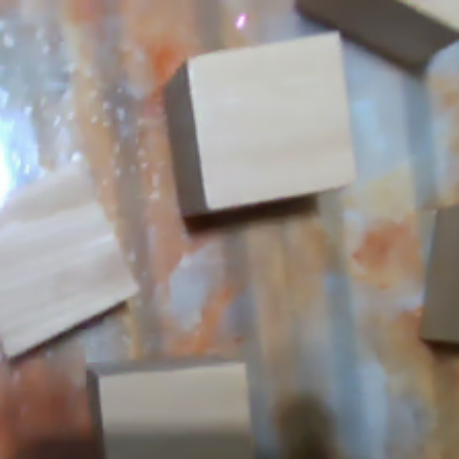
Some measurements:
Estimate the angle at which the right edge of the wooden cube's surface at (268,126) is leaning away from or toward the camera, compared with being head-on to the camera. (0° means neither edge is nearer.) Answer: Away by 15°
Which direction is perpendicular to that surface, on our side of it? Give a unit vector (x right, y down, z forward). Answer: [0.22, -0.04, -0.97]
